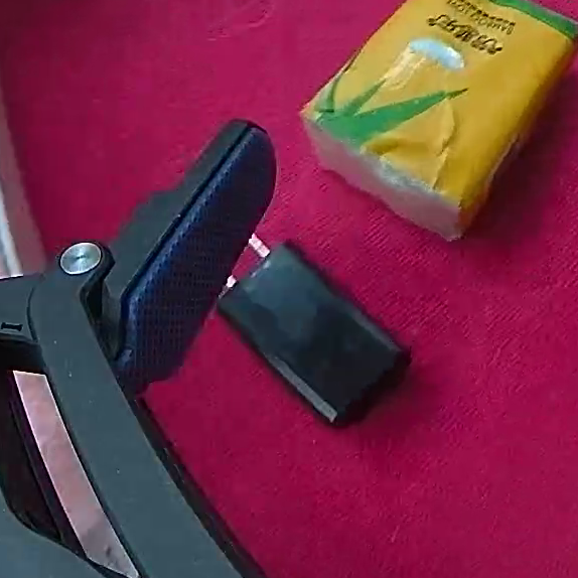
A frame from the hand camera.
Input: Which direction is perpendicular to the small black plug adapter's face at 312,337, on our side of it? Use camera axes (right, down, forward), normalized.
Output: [-0.22, -0.28, -0.93]
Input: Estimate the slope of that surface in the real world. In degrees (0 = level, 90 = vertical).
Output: 3 degrees
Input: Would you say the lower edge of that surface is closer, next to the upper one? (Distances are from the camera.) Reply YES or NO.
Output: YES
